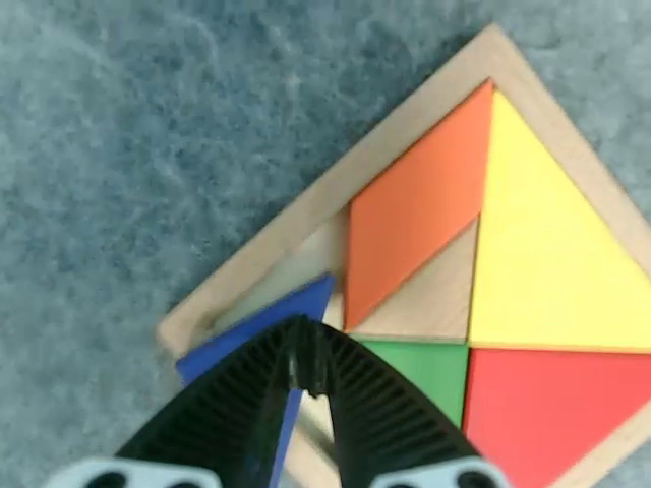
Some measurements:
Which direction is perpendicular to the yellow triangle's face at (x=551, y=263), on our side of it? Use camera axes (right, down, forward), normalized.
[0.05, 0.11, -0.99]
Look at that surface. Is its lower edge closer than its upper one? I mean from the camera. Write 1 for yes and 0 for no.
0
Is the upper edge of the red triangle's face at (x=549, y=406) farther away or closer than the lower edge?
Closer.
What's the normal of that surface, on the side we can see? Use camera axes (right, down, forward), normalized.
[0.06, 0.14, -0.99]
